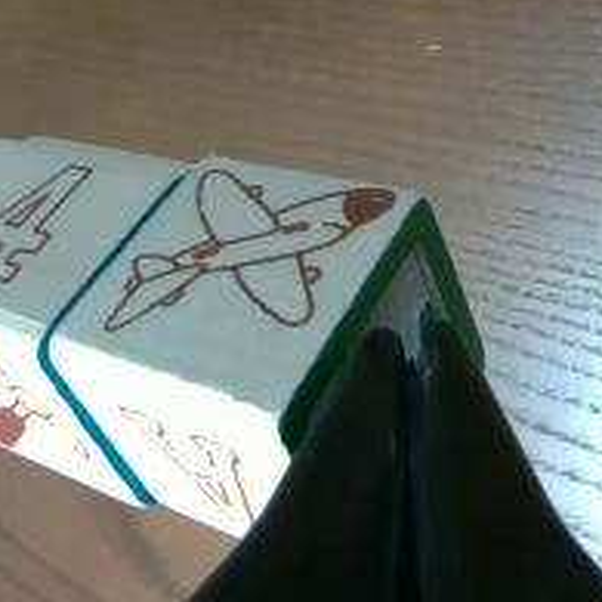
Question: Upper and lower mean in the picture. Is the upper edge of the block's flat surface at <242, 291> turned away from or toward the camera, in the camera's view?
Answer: away

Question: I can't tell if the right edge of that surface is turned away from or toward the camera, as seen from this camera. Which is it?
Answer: toward

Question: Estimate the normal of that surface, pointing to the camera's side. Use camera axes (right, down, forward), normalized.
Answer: [-0.27, -0.65, -0.71]

